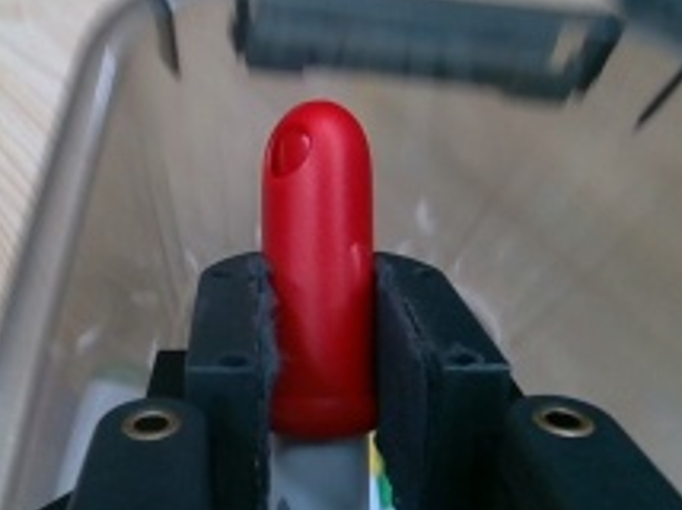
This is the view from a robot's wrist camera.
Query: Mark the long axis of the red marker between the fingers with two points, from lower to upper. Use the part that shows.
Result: (x=326, y=438) and (x=323, y=103)
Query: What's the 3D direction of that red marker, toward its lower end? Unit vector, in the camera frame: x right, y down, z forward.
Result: (0.01, 0.96, -0.26)
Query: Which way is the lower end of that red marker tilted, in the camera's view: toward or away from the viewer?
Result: toward
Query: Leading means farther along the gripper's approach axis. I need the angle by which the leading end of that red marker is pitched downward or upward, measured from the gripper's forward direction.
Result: 57 deg up
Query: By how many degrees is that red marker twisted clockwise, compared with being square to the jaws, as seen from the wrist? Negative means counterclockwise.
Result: 1
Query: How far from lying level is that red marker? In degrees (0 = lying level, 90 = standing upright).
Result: 12 deg
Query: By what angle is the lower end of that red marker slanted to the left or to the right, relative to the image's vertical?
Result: 0 deg
